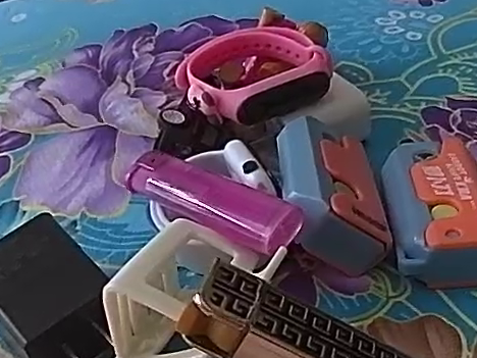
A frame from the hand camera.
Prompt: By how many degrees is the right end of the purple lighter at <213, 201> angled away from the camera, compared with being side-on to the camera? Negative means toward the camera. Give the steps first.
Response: Ends: right <296, 240>; left <131, 164>
Axis, left to right (right, down, forward): x=0.70, y=0.29, z=-0.66
Result: -43

